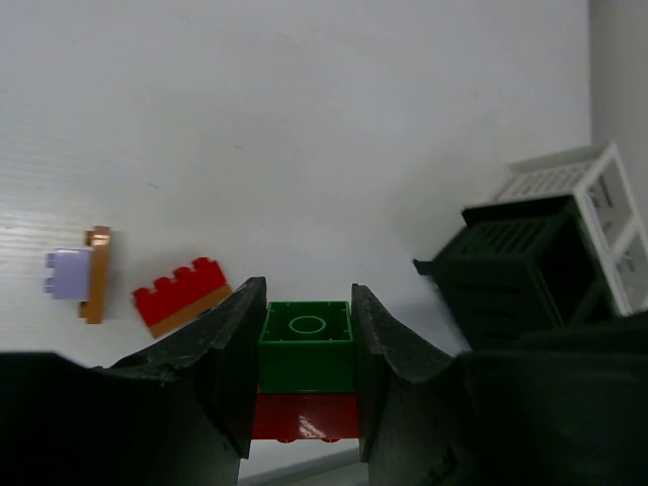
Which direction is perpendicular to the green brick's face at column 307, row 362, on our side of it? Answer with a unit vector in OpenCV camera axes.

x=0.03, y=0.33, z=-0.94

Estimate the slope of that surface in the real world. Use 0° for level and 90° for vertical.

36°

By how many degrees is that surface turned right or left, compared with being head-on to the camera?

0°

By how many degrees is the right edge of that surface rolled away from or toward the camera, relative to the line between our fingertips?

2° away

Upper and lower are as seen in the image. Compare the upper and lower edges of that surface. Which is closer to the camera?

upper

